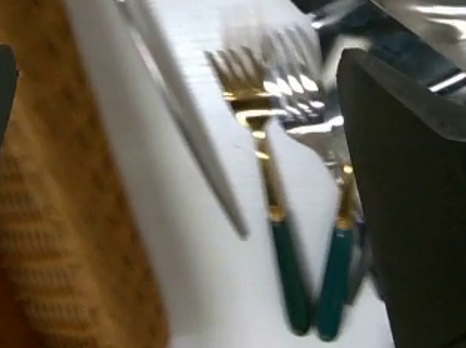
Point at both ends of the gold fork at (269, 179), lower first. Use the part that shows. (305, 333) and (238, 45)
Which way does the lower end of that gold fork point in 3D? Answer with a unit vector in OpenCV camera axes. x=0.20, y=0.80, z=0.56
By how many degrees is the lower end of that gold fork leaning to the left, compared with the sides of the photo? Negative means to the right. -13
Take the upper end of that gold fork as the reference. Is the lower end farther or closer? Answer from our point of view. farther
